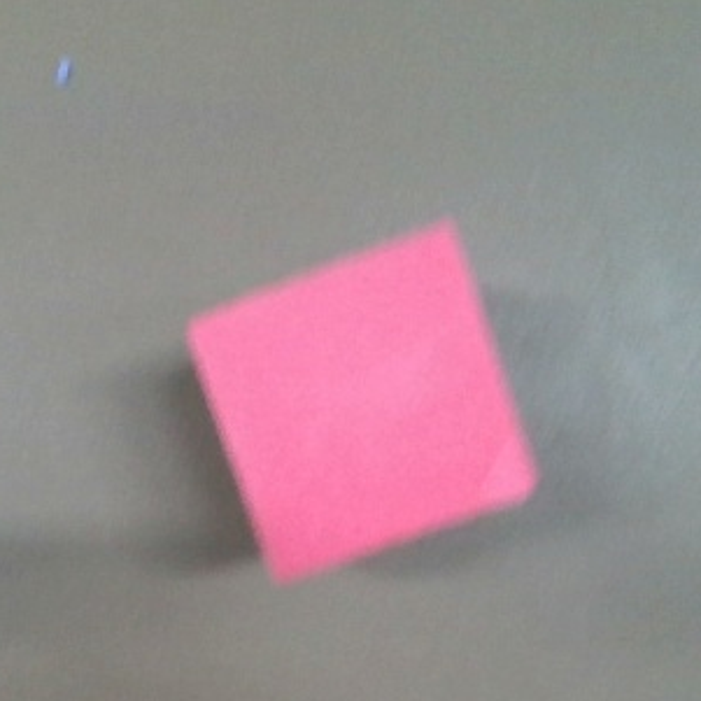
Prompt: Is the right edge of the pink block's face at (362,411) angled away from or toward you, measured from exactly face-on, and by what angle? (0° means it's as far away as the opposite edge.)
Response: 4 deg away

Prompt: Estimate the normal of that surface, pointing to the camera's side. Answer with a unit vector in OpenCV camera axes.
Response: [0.05, -0.12, -0.99]

